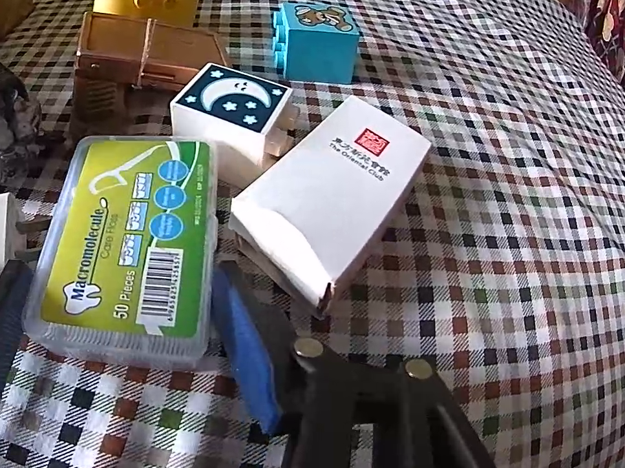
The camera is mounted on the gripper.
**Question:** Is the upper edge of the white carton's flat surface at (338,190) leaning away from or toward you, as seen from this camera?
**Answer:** away from me

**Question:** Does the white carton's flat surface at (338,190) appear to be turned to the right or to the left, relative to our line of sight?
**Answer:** to the right

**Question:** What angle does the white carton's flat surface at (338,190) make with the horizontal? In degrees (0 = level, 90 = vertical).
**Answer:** 1 deg

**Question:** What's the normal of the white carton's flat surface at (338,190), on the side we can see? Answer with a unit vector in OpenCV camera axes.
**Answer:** [0.23, -0.53, -0.82]

